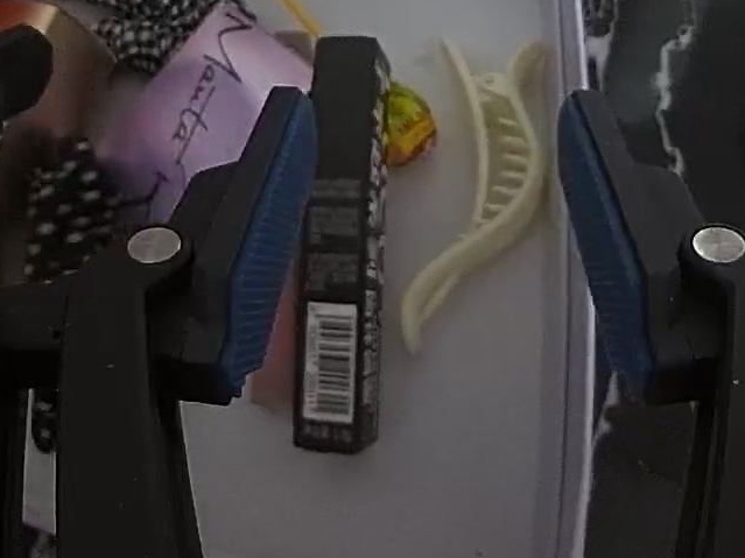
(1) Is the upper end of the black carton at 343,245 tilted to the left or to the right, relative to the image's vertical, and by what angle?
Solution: 3 deg right.
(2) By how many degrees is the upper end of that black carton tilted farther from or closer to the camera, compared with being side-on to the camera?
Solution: 8 deg farther.
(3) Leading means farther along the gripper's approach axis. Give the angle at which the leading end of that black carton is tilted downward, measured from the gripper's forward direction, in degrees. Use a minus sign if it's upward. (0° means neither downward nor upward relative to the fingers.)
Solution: -42
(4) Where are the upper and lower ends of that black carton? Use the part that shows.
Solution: 356,36 and 335,452
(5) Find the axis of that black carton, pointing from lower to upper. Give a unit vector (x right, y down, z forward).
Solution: (0.04, -1.00, 0.08)
